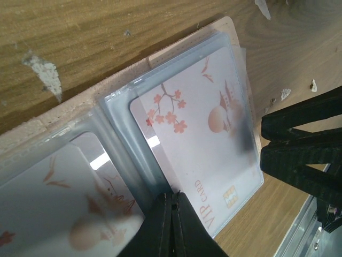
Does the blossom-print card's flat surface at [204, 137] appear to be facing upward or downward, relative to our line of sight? Down
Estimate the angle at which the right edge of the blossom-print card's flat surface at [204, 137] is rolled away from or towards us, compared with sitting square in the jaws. 35 deg away
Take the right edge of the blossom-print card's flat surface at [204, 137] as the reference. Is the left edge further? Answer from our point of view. No
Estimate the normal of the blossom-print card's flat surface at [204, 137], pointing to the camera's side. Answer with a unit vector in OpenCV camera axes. (0.58, 0.15, -0.80)
